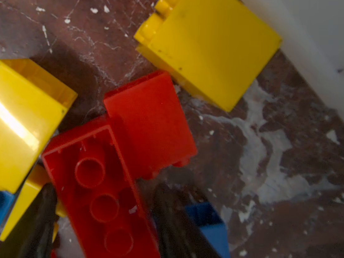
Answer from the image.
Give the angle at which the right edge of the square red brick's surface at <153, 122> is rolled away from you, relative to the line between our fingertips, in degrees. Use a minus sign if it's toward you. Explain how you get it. Normal (right, down, forward): [0.29, 0.33, -0.90]
Line between the fingertips: [0.95, -0.03, 0.30]
Result: 0
